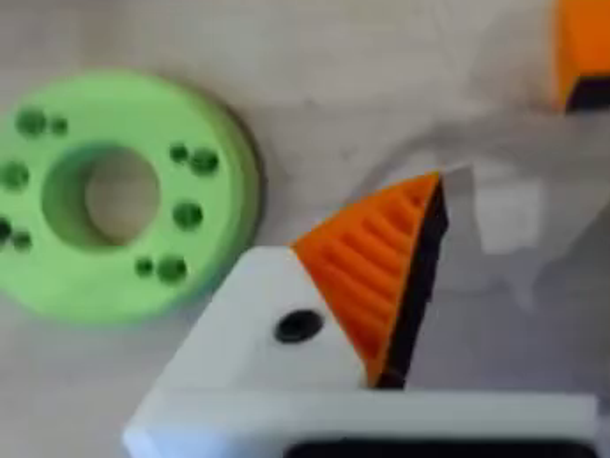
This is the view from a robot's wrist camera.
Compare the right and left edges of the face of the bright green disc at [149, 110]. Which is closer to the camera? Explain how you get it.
Normal (right, down, forward): [-0.31, 0.05, -0.95]
Result: Right
